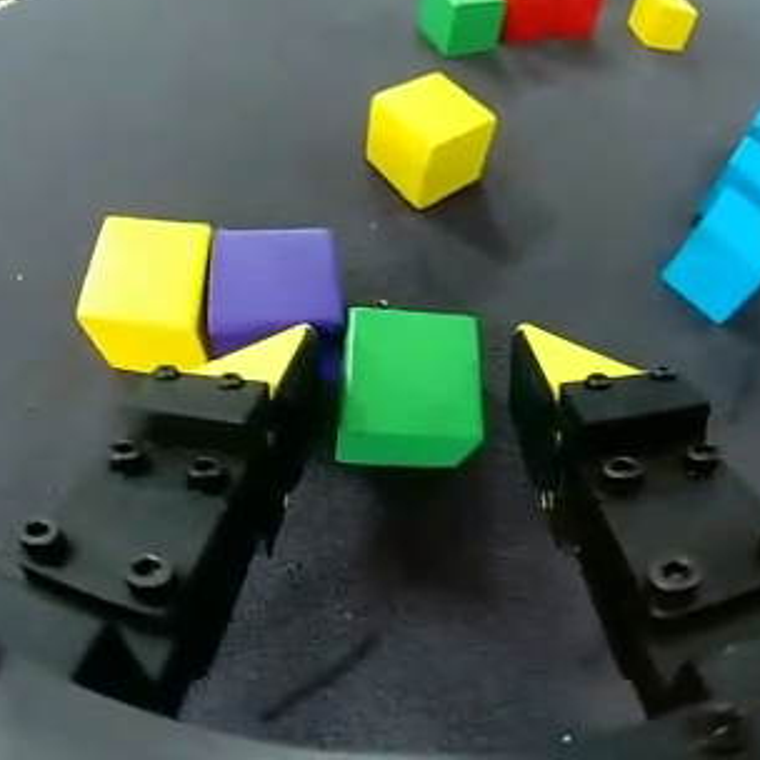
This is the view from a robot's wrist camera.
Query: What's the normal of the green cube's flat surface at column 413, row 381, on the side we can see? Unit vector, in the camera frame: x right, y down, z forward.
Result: x=0.08, y=-0.37, z=-0.93
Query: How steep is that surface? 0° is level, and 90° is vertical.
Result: 1 deg
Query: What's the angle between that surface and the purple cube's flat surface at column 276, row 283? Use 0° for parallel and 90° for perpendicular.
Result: 1 deg
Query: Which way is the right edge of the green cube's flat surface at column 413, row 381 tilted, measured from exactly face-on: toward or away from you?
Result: Away
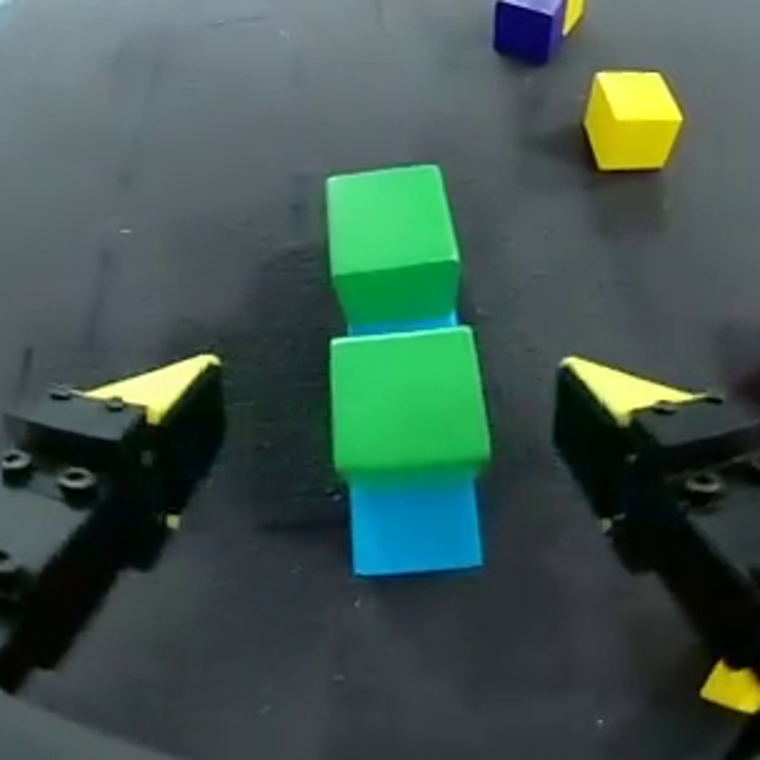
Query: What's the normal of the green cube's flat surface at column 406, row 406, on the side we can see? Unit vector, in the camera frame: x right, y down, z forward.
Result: x=-0.09, y=-0.26, z=-0.96
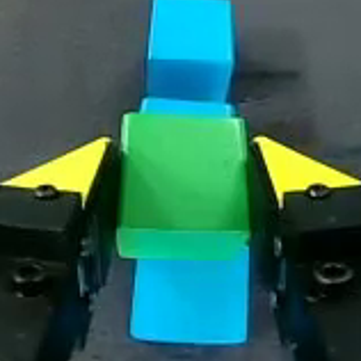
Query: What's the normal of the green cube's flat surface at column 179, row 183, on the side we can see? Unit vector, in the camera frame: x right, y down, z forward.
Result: x=0.03, y=-0.35, z=-0.93
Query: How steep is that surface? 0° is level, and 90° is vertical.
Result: 0 deg
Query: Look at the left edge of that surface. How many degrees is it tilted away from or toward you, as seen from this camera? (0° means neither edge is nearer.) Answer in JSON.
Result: {"direction": "toward", "degrees": 1}
